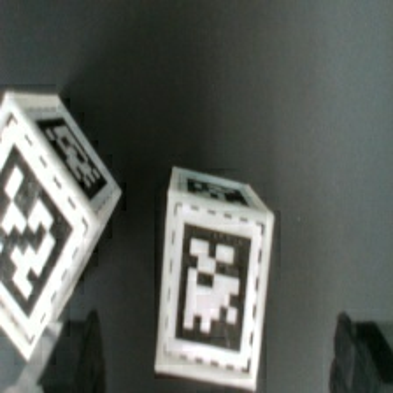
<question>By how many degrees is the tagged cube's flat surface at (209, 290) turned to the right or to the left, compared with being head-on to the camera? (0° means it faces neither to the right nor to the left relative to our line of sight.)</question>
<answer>Right by 6°</answer>
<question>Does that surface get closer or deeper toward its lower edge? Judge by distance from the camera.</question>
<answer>Deeper</answer>
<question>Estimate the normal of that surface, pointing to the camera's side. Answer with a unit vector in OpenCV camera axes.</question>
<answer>[0.05, 0.15, -0.99]</answer>
